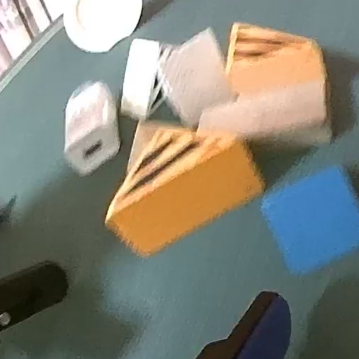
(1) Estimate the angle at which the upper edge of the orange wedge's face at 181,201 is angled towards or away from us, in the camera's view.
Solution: 35° towards us
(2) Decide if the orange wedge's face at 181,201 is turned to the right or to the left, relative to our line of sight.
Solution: To the right
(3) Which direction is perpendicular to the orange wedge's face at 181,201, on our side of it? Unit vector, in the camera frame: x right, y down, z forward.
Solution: x=0.28, y=0.51, z=-0.81
